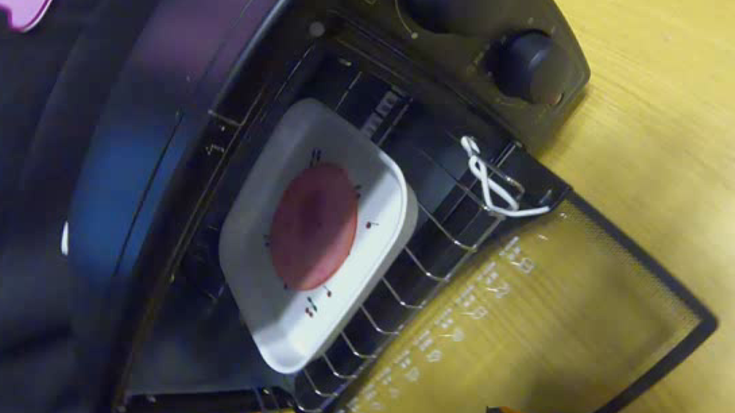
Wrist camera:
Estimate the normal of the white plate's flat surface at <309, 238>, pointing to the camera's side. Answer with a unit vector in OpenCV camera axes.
x=-0.67, y=-0.18, z=-0.72

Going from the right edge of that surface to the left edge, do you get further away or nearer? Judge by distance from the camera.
further away

